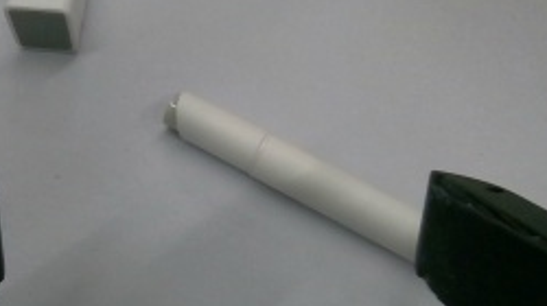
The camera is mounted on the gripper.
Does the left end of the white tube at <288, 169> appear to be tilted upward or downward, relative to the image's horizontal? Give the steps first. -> Ends: left <169, 106>; right <424, 241>
Result: Up.
